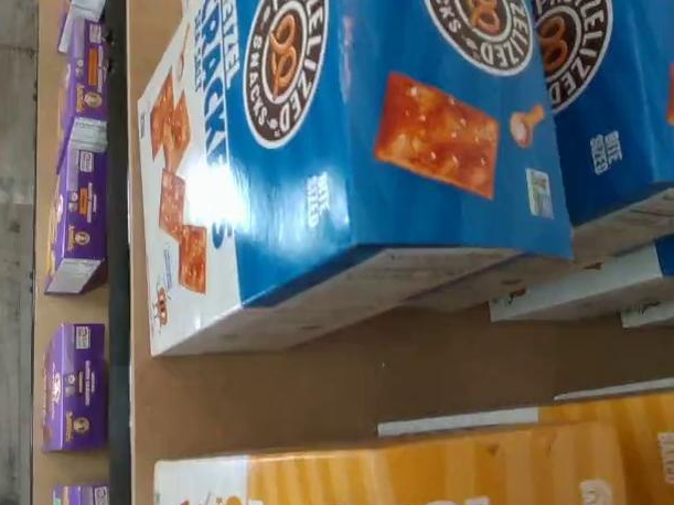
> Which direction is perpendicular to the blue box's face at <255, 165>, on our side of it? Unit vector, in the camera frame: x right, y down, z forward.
x=-0.87, y=-0.06, z=-0.50
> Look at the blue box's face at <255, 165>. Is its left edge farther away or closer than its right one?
Farther away.
